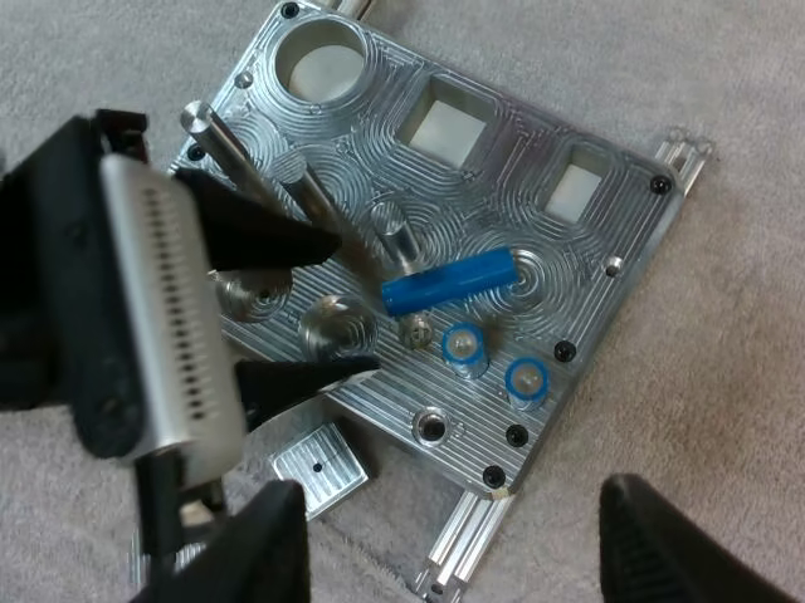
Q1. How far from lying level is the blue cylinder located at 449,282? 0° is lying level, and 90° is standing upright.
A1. 1°.

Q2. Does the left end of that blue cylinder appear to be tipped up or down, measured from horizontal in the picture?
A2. Down.

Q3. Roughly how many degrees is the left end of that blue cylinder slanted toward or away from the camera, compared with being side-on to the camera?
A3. Away by 2°.

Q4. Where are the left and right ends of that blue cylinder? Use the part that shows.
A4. 384,302 and 514,262

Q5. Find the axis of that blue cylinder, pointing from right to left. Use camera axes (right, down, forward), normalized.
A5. x=-0.95, y=0.29, z=0.09

